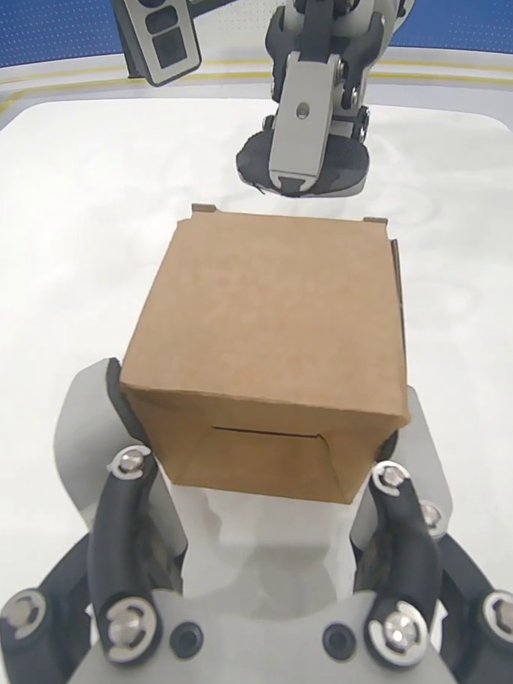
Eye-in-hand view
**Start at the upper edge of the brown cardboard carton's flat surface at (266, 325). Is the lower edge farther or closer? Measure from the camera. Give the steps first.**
Normal (right, down, forward): [-0.02, -0.67, -0.74]
Result: closer

